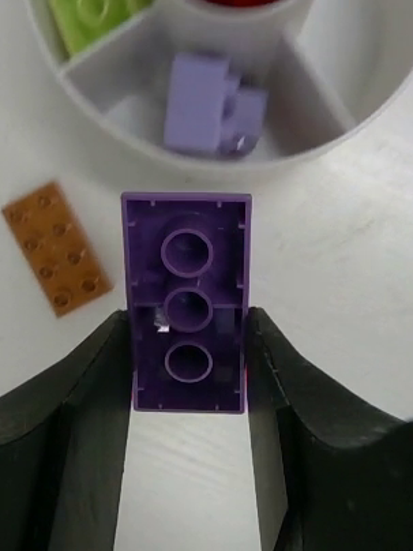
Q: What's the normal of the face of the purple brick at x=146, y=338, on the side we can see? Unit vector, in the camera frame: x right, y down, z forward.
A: (-0.04, 0.36, -0.93)
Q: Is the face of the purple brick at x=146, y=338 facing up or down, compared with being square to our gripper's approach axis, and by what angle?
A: up by 31 degrees
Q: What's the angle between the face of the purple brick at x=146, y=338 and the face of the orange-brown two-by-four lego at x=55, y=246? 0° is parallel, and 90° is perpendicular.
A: 17 degrees
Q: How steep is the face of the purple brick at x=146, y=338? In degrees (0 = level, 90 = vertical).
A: 16 degrees
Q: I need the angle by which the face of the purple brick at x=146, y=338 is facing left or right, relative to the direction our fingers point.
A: left by 2 degrees
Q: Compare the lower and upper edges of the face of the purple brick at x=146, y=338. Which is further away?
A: lower
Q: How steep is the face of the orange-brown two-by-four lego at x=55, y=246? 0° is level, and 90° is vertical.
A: 2 degrees
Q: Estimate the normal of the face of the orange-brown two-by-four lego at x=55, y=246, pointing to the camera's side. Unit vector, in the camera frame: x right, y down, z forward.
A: (-0.01, 0.07, -1.00)
